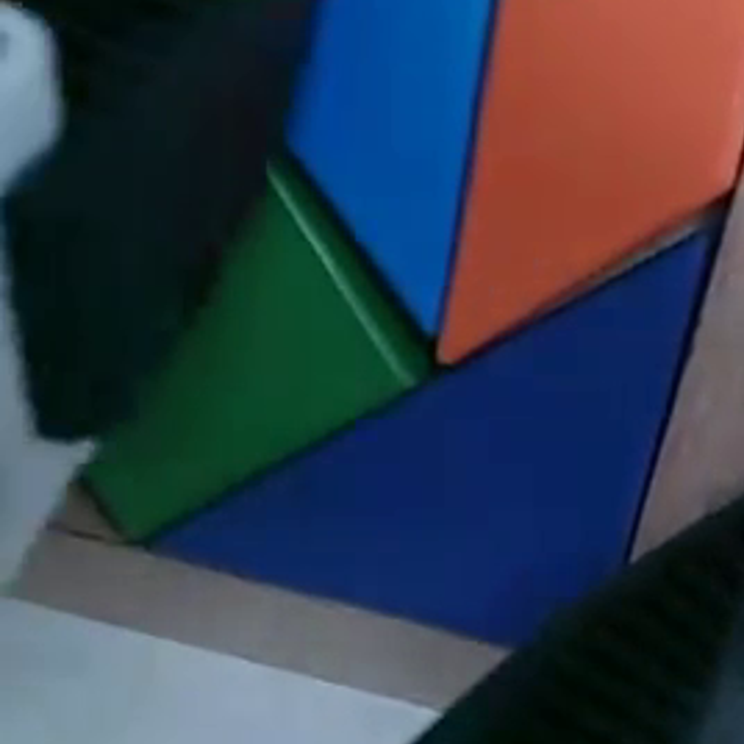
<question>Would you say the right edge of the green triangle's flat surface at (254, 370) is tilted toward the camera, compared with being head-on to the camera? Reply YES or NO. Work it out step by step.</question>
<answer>Normal (right, down, forward): [-0.41, 0.26, -0.87]
Result: YES</answer>
